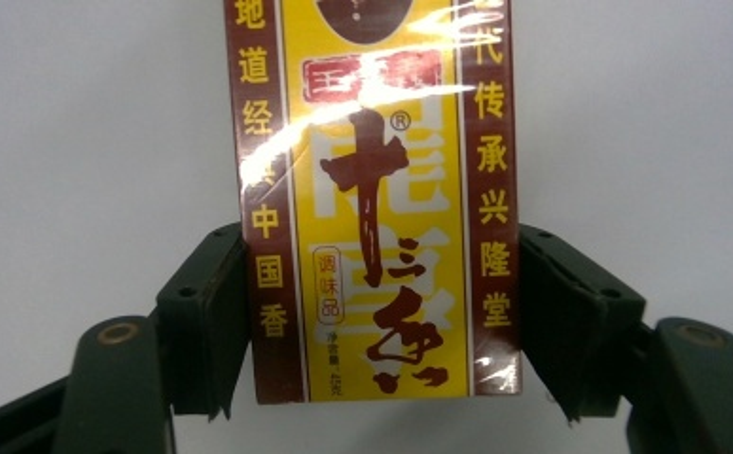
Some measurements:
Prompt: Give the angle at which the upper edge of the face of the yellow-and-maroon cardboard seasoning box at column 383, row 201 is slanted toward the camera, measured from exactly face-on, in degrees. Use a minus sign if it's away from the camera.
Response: 4

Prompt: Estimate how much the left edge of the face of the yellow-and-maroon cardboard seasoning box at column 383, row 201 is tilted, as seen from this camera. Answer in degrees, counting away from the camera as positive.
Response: -4

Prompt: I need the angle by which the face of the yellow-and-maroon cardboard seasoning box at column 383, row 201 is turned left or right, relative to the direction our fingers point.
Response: Left by 3°.

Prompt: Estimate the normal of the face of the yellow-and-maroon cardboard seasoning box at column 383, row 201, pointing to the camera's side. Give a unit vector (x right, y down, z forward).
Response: x=0.02, y=0.13, z=-0.99

